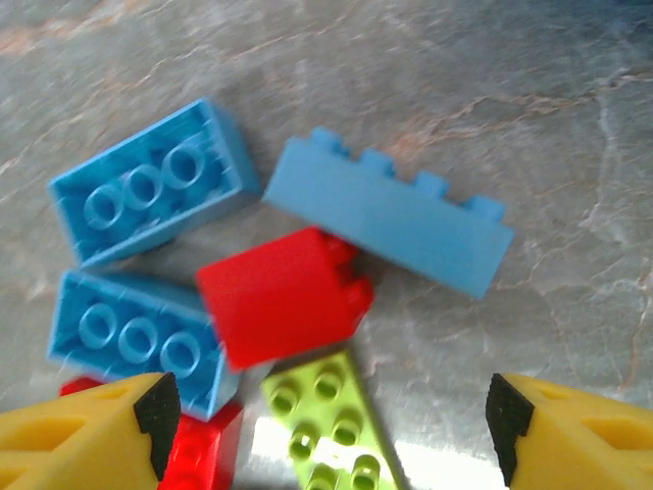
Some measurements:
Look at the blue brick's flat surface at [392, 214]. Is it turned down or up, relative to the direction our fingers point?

Up

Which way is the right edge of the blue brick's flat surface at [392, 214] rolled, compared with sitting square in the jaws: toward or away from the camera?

Toward

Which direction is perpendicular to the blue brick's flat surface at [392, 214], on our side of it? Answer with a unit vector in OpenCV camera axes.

[-0.21, 0.02, -0.98]

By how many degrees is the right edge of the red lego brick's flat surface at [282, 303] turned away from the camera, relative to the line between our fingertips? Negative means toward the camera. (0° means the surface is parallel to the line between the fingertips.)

-11

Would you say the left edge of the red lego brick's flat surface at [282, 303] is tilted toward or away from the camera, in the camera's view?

Away

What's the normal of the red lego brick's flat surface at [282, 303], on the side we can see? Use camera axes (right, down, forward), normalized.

[-0.20, 0.07, -0.98]

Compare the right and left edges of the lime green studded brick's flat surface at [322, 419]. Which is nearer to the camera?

Right

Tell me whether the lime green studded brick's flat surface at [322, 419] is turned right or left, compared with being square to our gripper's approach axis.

Left

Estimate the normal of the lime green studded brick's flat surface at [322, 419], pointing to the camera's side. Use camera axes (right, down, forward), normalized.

[-0.23, 0.05, -0.97]

